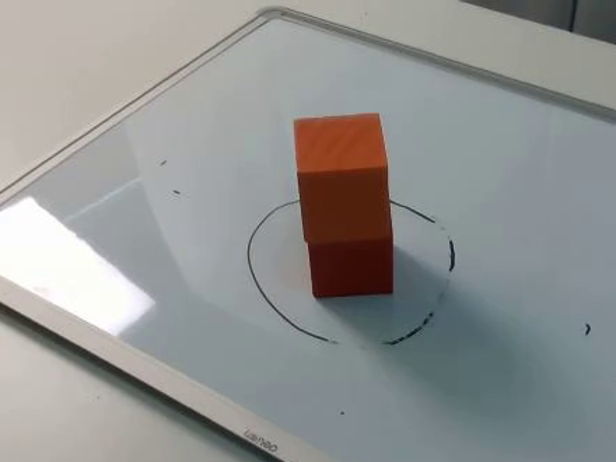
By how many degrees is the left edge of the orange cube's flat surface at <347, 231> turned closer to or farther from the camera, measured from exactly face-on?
4° closer
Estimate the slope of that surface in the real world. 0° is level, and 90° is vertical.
88°
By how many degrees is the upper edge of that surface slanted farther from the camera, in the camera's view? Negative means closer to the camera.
-43
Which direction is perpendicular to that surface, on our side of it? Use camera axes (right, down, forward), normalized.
(0.01, 0.68, -0.74)
